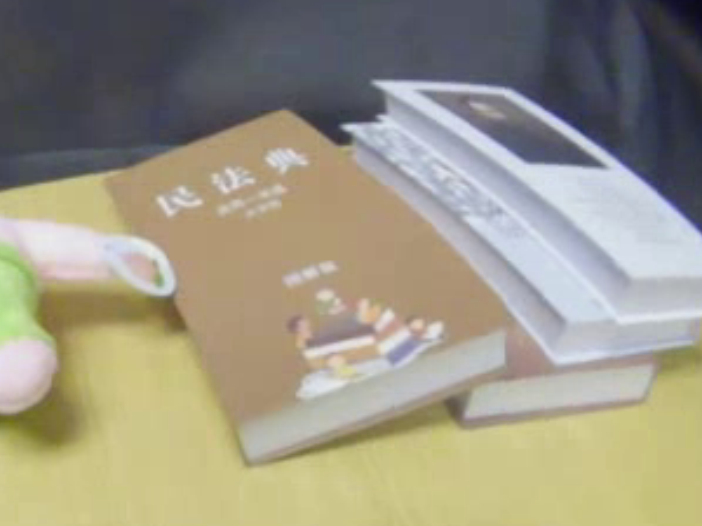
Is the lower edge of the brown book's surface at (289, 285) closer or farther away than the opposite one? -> closer
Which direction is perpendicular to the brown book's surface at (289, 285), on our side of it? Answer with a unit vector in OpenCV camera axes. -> [-0.14, -0.74, -0.66]
